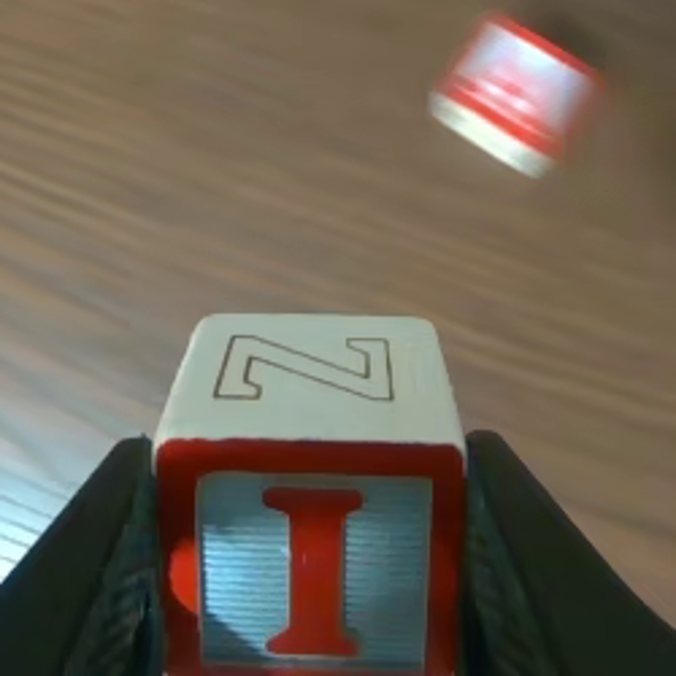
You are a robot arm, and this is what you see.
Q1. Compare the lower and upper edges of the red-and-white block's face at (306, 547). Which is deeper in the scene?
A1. Lower.

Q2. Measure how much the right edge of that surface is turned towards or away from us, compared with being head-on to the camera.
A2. 0°.

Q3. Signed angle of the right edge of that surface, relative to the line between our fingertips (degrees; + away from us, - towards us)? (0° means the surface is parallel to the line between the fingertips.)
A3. 0

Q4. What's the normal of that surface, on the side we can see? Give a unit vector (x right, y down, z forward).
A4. x=0.03, y=0.32, z=-0.95

